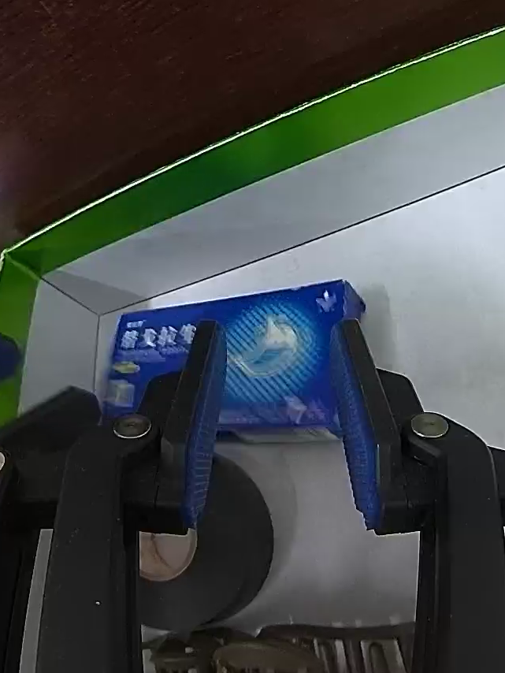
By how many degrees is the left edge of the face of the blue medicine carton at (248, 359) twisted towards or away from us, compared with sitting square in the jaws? away from us by 25 deg
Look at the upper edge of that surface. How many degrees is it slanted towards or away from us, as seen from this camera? away from us by 20 deg
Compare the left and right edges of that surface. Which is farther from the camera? the left edge
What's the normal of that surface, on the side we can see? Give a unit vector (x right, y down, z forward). [-0.46, -0.34, -0.82]
